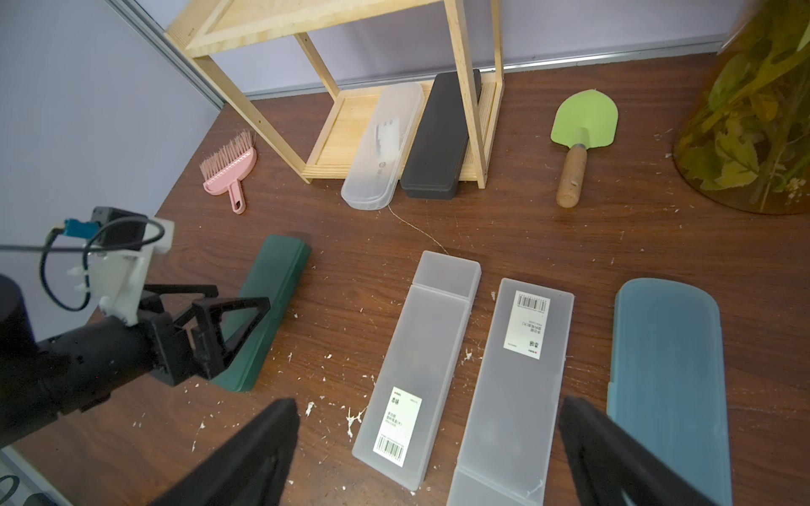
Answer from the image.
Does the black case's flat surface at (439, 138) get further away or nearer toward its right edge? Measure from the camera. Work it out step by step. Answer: Normal (right, down, forward): [-0.33, -0.44, -0.84]
Result: nearer
